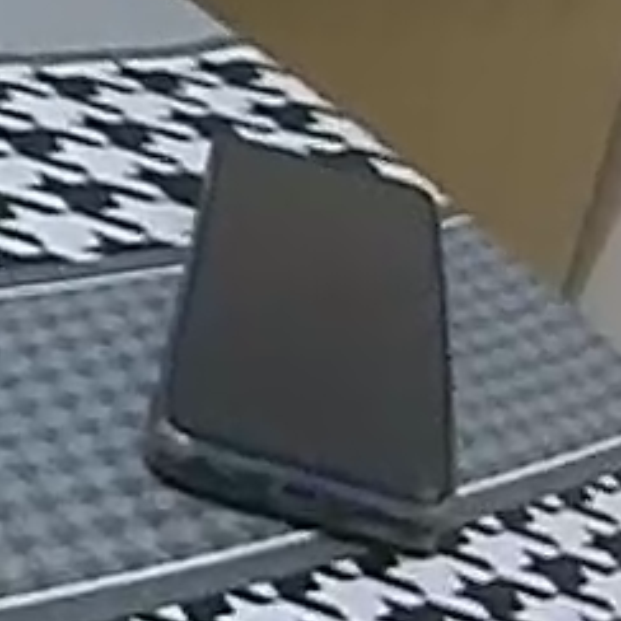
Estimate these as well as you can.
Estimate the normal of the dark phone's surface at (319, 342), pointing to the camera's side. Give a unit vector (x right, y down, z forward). (0.29, -0.83, -0.47)
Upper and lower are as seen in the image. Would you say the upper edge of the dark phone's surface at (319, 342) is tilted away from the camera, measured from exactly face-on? yes
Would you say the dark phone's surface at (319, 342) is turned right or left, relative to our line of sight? right
